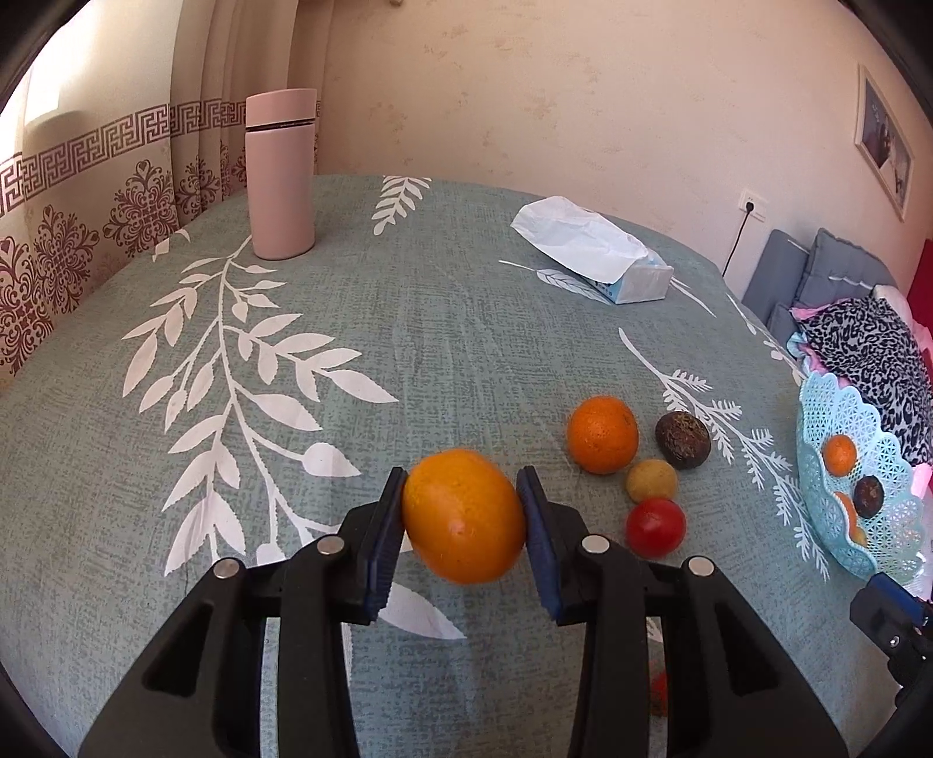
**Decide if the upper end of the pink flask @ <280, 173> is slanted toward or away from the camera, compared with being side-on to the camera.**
Toward.

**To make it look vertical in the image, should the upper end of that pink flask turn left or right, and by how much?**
Turn it right by 3°.

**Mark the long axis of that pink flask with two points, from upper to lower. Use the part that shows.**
<279, 90> and <288, 258>

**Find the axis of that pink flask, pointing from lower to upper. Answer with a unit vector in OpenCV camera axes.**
(0.15, -0.69, -0.71)

